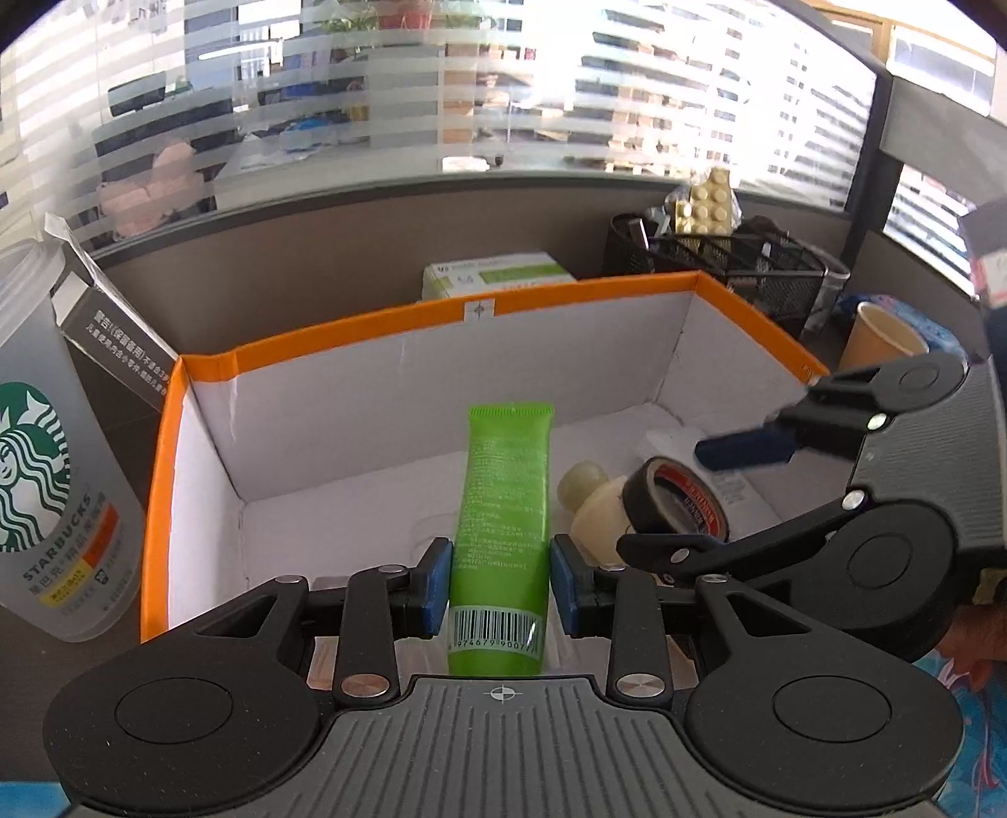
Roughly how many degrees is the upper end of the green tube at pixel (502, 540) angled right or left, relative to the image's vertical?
Right by 3°.
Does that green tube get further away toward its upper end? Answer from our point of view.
Yes.
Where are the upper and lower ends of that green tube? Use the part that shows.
(509, 400) and (494, 679)
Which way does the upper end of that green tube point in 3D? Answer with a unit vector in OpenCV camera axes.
[0.04, -0.65, 0.76]
